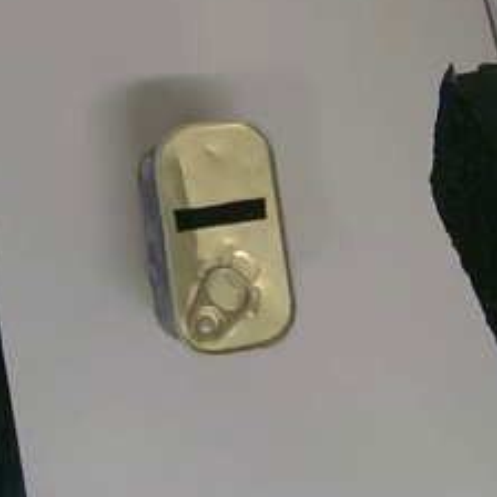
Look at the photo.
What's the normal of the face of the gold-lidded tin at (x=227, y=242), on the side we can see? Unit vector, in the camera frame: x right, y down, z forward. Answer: [0.32, -0.02, -0.95]
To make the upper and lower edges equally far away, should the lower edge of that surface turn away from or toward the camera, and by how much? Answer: Turn it 2 degrees away from the camera
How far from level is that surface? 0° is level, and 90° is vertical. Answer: 1 degree
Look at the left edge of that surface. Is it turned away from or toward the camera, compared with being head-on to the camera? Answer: Toward the camera
